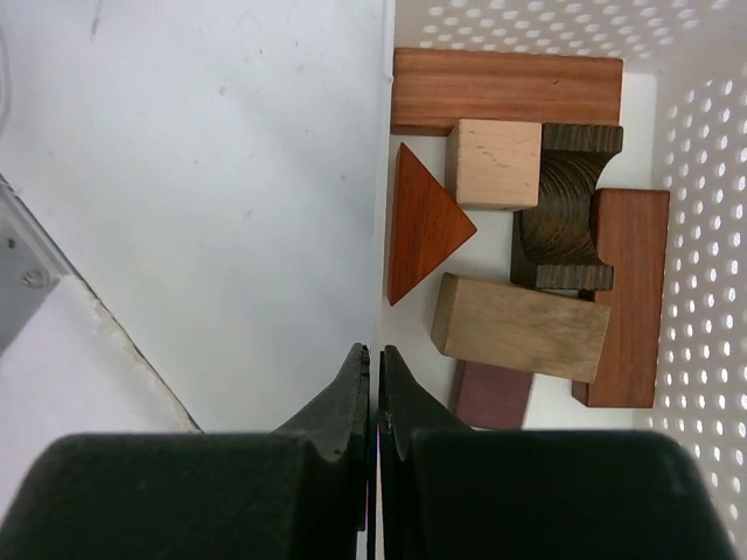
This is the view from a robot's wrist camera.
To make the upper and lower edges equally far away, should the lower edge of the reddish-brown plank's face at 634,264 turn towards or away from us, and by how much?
Turn it towards us by 4 deg
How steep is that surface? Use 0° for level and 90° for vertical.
20 deg
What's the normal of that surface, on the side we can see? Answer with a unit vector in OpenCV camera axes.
x=0.07, y=0.08, z=-0.99
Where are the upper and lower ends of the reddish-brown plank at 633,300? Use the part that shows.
639,188 and 626,413
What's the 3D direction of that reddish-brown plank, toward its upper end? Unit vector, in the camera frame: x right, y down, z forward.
x=-0.01, y=-0.99, z=-0.11
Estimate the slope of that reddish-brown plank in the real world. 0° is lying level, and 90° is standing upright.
3 deg
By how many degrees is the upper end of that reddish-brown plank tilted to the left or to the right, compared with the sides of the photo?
To the right by 3 deg
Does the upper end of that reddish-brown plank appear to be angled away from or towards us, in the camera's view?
Towards us
